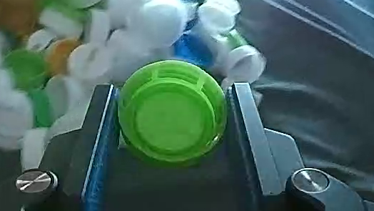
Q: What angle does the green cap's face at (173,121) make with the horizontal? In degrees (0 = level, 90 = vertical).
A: 37°.
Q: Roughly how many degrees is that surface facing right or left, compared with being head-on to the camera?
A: 3° left.
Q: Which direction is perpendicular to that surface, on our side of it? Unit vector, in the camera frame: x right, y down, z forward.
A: [-0.03, -0.03, -1.00]
